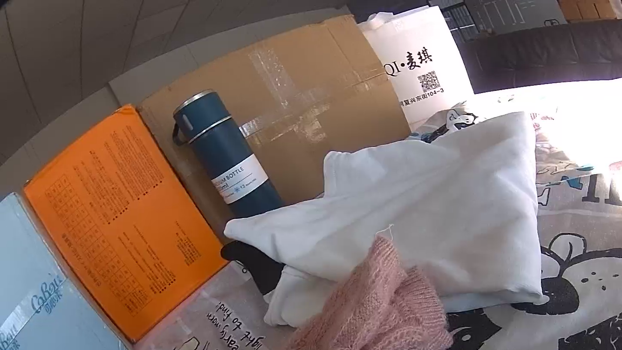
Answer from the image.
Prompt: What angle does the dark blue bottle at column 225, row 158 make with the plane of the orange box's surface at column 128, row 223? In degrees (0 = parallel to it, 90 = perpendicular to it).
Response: 0°.

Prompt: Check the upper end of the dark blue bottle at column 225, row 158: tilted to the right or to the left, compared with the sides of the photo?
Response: Left.

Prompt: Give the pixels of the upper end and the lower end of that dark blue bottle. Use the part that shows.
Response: column 187, row 99 and column 263, row 218

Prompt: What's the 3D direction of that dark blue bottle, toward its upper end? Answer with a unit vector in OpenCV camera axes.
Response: (-0.49, -0.86, -0.17)

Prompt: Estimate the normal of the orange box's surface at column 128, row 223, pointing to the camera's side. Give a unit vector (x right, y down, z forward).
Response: (0.45, -0.09, -0.89)

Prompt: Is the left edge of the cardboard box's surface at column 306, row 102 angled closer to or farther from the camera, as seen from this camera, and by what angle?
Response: 25° closer.

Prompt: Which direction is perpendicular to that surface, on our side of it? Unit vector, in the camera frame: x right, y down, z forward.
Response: (0.42, -0.05, -0.91)

